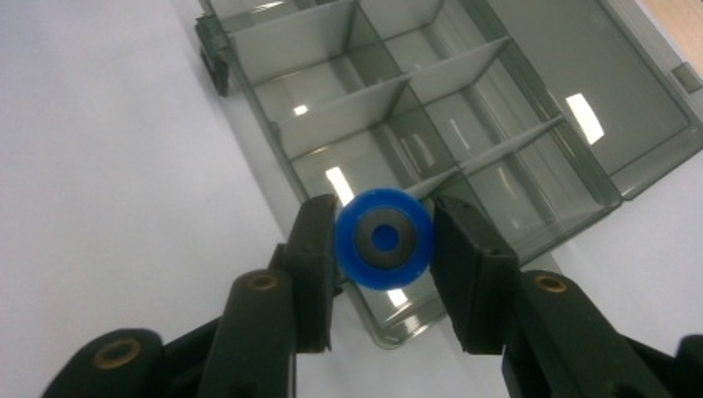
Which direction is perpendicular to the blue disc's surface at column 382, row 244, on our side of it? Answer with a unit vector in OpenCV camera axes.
(-0.10, -0.01, -0.99)
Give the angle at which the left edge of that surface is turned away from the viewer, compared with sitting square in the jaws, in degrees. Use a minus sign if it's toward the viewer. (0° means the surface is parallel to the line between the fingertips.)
6
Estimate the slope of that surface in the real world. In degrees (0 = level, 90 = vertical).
21°
